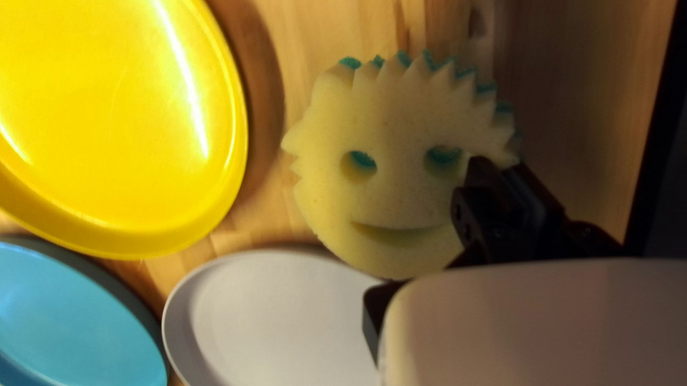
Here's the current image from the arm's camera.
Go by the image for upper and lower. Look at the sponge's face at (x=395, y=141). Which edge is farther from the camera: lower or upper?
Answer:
the lower edge
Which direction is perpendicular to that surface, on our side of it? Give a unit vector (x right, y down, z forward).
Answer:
[-0.15, 0.45, -0.88]
